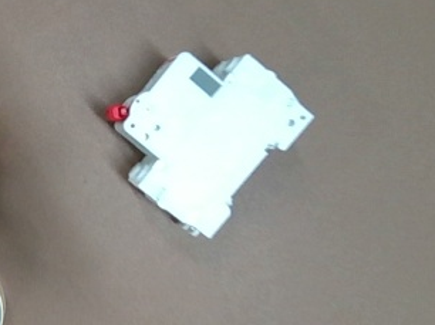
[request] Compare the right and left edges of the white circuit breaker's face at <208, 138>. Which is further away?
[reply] the right edge
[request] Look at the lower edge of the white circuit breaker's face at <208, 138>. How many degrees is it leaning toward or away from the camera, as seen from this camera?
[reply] away from the camera by 1°
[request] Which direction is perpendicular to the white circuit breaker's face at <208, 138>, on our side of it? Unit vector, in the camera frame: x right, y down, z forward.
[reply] (0.29, 0.06, -0.95)
